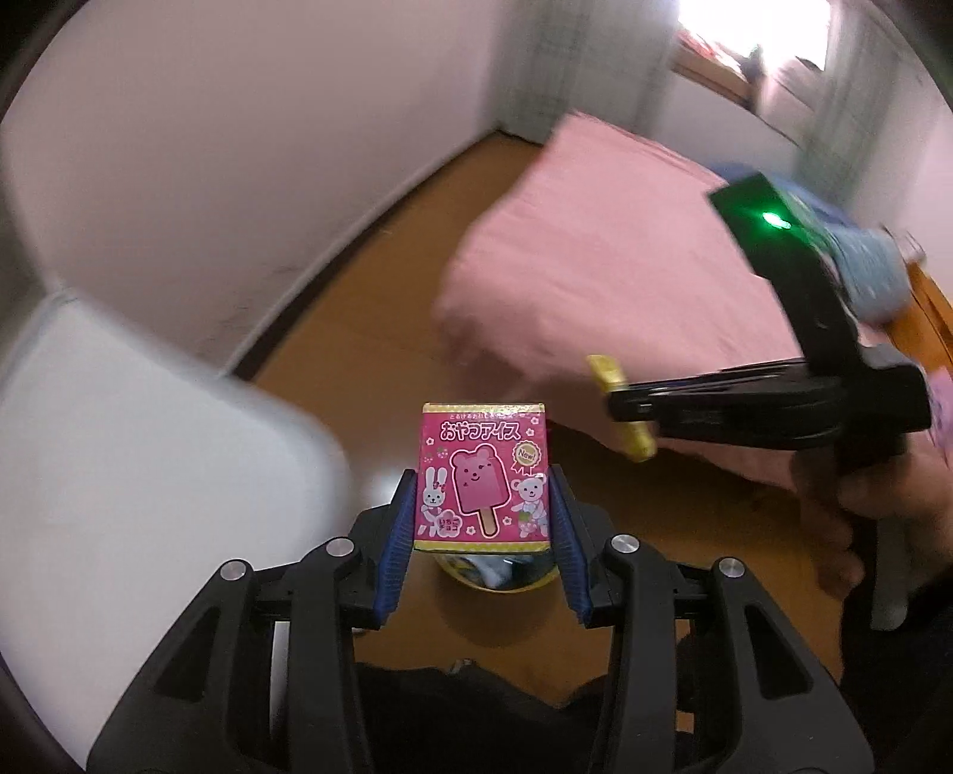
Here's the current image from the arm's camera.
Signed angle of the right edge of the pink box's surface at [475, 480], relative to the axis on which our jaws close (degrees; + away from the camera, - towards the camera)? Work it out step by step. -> Normal (right, down, forward): (-0.06, -0.49, -0.87)
Line between the fingertips: (1.00, 0.01, 0.01)
Result: -4
